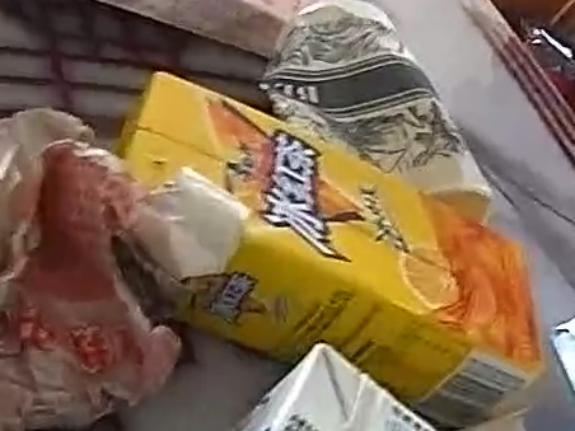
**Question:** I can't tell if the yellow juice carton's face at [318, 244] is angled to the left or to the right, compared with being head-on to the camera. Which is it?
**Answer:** right

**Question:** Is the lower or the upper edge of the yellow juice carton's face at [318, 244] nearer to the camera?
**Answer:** lower

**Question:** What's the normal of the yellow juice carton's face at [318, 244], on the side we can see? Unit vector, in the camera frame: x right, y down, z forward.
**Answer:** x=0.49, y=-0.64, z=-0.59

